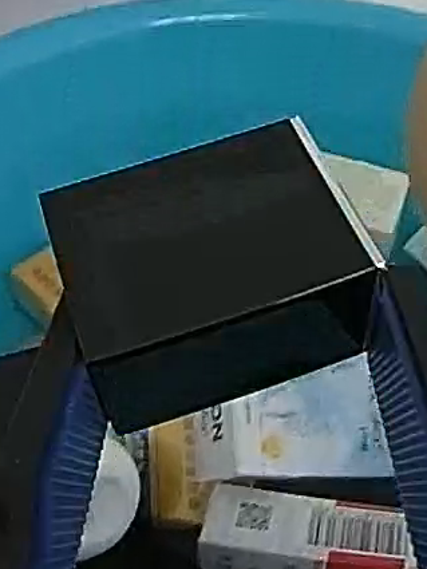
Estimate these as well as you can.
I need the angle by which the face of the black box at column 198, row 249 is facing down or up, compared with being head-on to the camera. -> 35° up.
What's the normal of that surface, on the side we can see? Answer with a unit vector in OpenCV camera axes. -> [-0.06, -0.53, -0.84]
